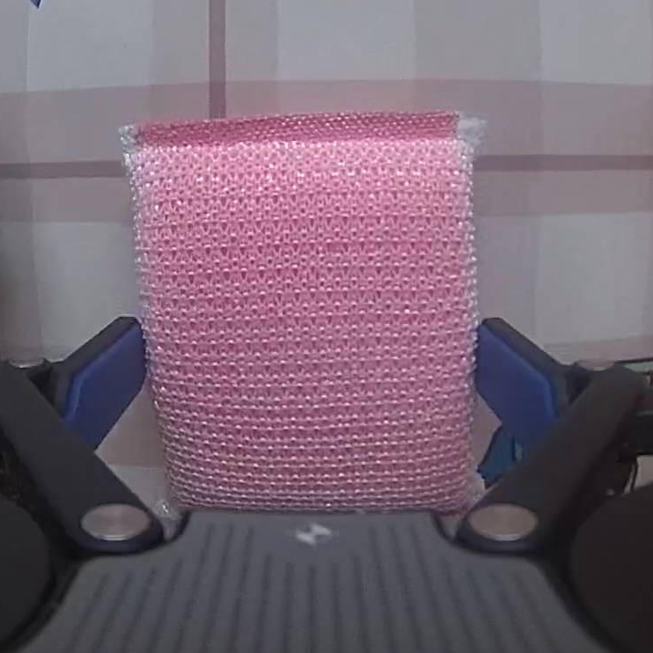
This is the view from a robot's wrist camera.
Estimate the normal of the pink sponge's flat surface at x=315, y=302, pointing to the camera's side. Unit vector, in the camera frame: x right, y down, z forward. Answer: [-0.04, 0.23, -0.97]
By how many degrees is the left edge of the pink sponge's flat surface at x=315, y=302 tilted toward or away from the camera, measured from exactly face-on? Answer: Away from the camera by 3 degrees.
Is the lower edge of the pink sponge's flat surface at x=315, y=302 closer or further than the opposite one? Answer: Further.
